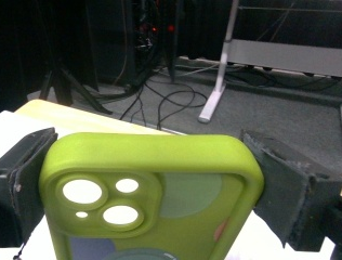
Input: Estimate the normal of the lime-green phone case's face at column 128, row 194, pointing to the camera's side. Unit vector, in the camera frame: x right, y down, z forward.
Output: x=0.21, y=0.52, z=-0.83
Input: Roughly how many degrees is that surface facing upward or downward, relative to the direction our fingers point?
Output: down by 13°
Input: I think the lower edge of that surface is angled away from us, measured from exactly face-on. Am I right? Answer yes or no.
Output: yes
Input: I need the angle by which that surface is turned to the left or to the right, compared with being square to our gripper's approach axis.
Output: right by 2°
